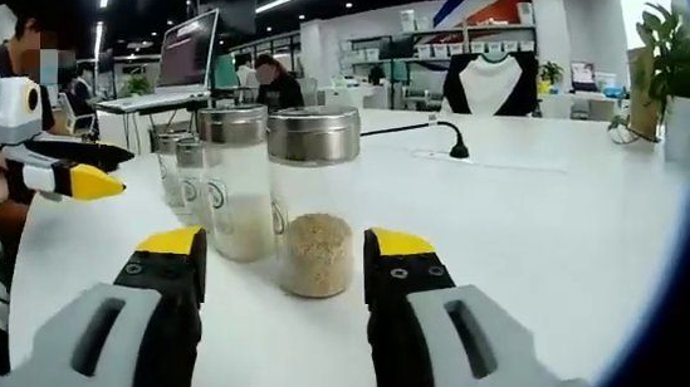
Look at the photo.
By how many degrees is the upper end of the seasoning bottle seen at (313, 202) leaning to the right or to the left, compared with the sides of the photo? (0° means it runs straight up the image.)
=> 1 degree to the left
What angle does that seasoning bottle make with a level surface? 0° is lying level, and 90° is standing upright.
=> 90 degrees
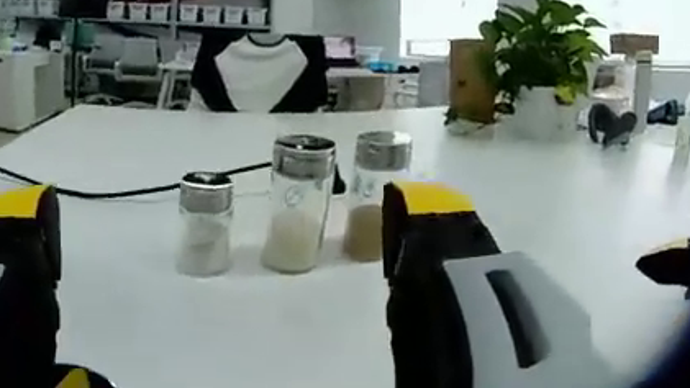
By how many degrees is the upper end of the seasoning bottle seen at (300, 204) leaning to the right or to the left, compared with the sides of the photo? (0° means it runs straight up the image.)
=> 6 degrees to the right
